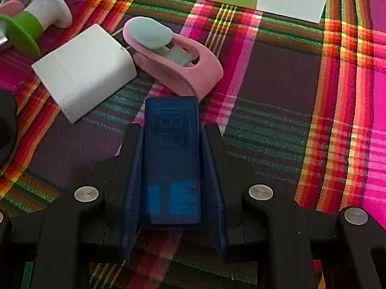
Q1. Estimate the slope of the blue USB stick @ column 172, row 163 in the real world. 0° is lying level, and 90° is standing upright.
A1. 5°

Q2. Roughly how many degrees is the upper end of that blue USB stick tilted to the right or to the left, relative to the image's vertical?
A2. 2° left

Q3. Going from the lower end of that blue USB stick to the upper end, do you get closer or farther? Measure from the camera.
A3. farther

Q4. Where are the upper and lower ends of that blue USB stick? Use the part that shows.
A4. column 169, row 97 and column 174, row 228

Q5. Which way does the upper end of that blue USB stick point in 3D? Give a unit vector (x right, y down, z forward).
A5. x=-0.07, y=-0.95, z=0.31

